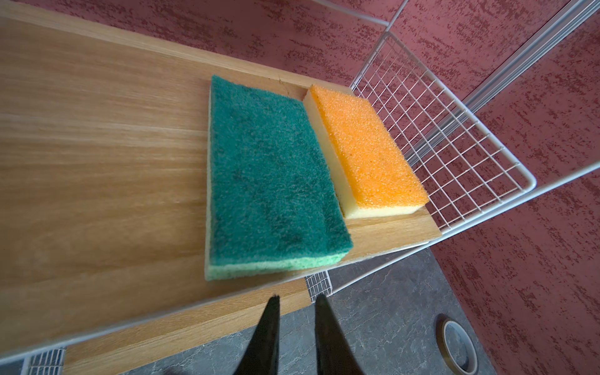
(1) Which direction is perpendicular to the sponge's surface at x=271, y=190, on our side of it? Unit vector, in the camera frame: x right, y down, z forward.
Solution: x=0.40, y=-0.55, z=-0.74
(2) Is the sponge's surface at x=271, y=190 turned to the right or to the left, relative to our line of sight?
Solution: right
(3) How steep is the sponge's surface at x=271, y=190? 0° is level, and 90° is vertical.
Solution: 1°
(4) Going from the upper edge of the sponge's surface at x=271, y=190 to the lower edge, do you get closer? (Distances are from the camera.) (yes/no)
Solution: yes
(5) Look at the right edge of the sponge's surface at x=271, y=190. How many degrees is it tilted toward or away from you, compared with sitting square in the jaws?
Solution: away by 22°
